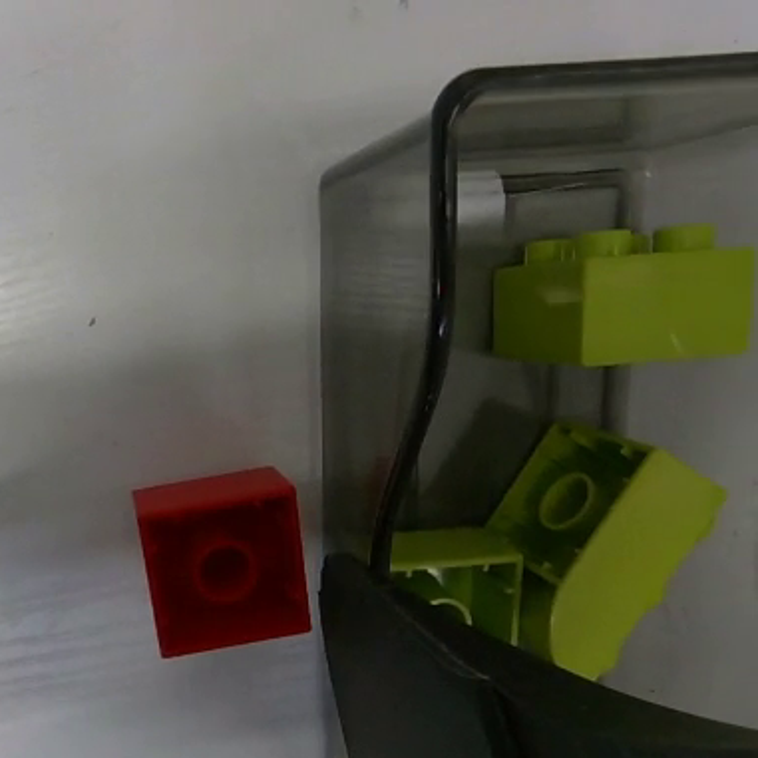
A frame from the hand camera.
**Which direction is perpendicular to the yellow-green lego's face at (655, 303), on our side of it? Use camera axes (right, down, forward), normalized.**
x=0.32, y=0.08, z=-0.94

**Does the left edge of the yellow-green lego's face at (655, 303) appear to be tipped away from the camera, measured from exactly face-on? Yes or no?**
no

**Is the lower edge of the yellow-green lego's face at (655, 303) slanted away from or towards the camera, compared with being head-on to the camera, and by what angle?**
1 degree away from the camera

